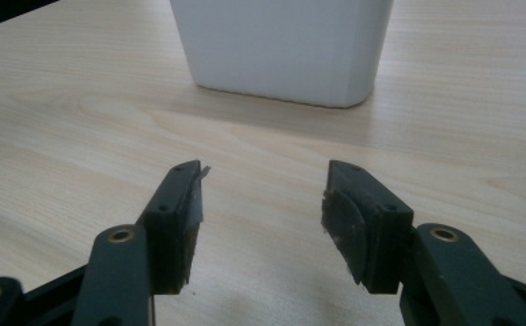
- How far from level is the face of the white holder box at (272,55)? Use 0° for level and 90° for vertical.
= 88°
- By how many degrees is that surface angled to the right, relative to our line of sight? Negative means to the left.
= -24
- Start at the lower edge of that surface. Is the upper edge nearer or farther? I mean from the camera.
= nearer
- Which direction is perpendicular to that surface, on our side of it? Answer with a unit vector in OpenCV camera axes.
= x=-0.39, y=0.68, z=-0.62
